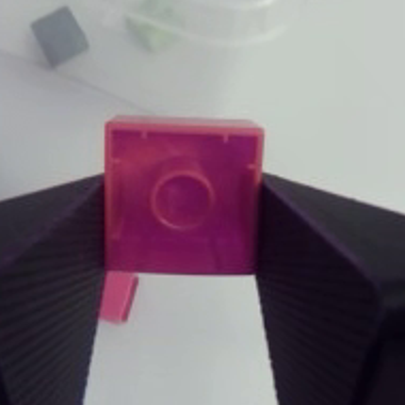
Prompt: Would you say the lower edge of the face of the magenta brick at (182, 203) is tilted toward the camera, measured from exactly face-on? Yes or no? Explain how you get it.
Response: Normal (right, down, forward): x=0.04, y=0.26, z=-0.96
Result: No.

